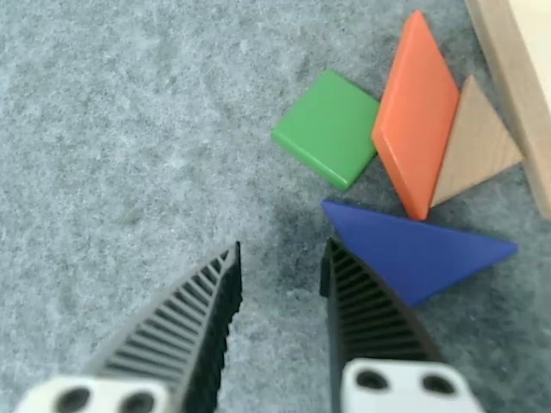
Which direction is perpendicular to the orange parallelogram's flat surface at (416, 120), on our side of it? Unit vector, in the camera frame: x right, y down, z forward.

x=0.41, y=-0.02, z=-0.91

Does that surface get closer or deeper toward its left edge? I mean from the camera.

closer

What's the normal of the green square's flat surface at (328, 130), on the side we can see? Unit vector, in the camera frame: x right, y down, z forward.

x=-0.15, y=-0.18, z=-0.97

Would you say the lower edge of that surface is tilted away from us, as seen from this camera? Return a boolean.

false

